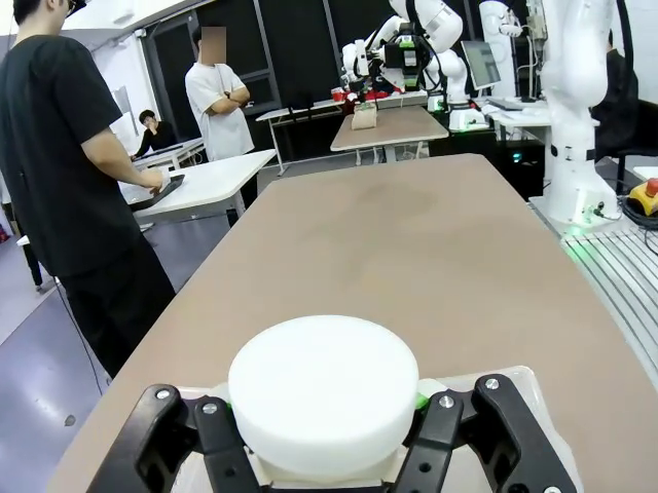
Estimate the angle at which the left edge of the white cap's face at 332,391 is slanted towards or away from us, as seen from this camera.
away from us by 5°

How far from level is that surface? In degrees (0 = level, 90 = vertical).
6°

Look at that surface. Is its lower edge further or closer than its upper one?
closer

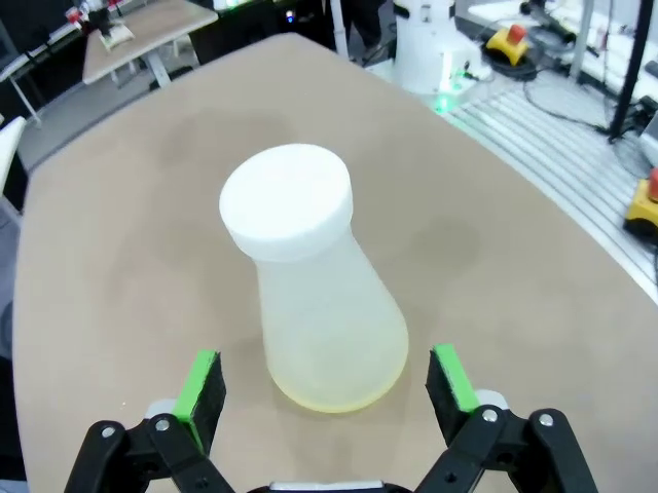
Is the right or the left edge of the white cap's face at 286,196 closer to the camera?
the right edge

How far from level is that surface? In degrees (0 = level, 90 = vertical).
4°

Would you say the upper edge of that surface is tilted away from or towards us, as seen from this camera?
away from us

